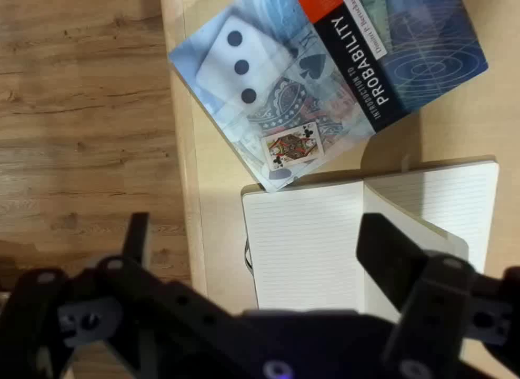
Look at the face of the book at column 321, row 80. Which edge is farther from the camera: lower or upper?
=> The lower edge
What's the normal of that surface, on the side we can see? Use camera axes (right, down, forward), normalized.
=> [0.06, 0.43, -0.90]
